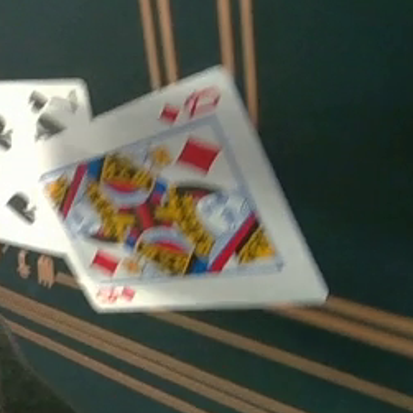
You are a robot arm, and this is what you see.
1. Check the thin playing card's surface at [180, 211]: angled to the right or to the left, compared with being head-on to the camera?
To the left.
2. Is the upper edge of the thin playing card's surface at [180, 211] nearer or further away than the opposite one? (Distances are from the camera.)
Nearer.
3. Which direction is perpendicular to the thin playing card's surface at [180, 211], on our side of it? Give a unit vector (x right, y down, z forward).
[-0.52, 0.46, -0.72]
